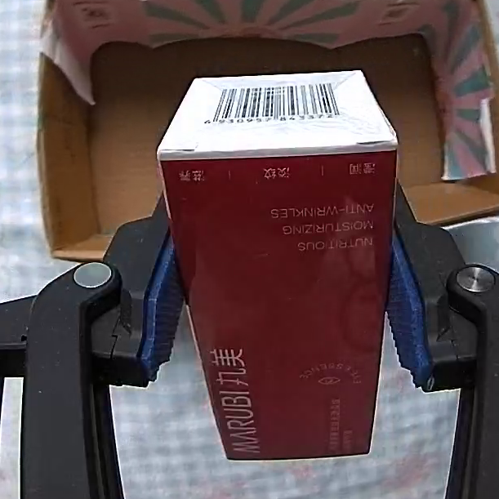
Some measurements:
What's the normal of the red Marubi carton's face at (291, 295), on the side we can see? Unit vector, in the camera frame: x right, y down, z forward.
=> (-0.07, 0.61, -0.79)
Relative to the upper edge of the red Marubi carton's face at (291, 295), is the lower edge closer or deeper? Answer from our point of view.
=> Deeper.
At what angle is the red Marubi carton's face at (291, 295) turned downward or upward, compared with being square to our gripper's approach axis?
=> 0 degrees.
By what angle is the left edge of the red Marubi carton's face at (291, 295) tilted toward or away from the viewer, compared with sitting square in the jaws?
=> Away from the viewer by 1 degree.
